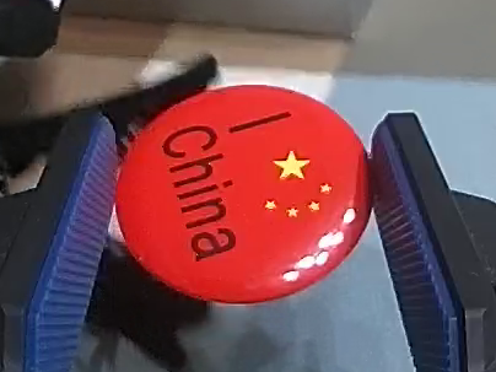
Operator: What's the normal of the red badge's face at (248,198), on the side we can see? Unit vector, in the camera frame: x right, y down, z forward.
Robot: (-0.04, -0.55, -0.83)
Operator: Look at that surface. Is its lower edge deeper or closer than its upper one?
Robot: closer
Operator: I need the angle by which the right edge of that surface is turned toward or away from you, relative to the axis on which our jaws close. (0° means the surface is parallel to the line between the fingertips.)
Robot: toward by 3°
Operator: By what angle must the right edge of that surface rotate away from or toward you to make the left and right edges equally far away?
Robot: turn it away from me by 3°
